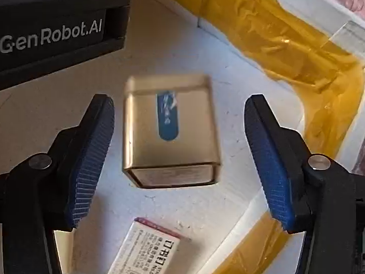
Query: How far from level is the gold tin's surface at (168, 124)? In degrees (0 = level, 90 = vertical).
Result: 17 degrees
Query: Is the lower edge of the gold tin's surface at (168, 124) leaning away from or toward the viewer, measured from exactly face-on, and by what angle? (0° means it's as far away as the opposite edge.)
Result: toward by 5 degrees
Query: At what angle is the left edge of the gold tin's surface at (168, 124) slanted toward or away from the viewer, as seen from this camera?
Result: away by 14 degrees
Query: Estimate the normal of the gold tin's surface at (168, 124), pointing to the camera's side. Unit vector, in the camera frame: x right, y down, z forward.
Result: [-0.20, -0.04, -0.98]
